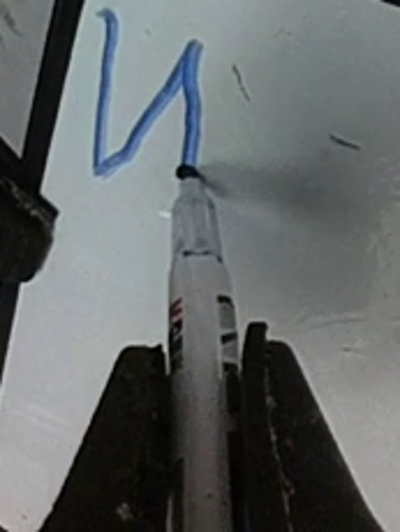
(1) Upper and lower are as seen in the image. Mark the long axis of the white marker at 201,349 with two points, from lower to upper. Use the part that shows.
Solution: 209,531 and 194,167
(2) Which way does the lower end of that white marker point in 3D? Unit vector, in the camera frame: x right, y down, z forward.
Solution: x=0.02, y=0.47, z=-0.88
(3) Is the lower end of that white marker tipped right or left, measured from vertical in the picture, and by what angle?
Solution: Right by 2°
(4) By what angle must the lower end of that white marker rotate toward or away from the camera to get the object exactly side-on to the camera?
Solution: Turn it away from the camera by 60°
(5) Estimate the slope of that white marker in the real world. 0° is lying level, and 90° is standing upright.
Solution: 44°
